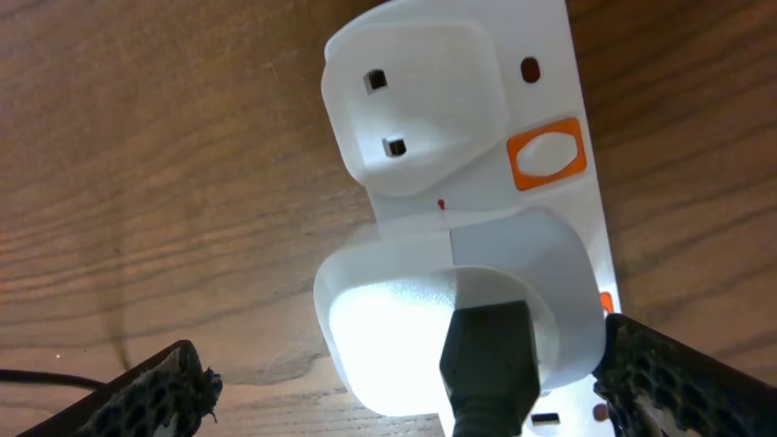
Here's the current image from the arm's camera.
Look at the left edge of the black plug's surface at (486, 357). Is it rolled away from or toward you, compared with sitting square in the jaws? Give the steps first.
Normal (right, down, forward): [-0.22, -0.95, -0.20]
Line between the fingertips: [1.00, 0.01, 0.00]
Result: away from me
